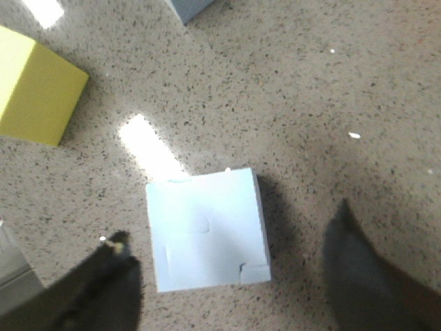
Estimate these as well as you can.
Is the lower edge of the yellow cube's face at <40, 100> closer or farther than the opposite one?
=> Farther
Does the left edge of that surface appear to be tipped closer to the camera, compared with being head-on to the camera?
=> Yes
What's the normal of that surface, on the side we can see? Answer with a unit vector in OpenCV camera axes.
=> (0.90, 0.40, -0.15)
